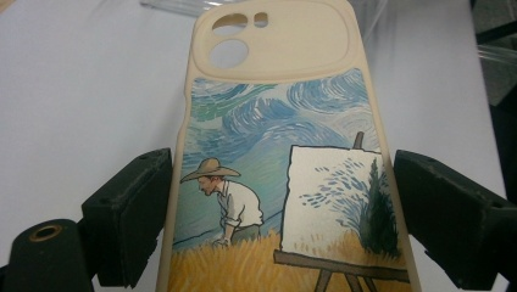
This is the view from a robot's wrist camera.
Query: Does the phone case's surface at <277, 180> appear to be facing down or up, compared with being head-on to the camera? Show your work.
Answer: Normal (right, down, forward): [0.01, -0.44, -0.90]
Result: Up
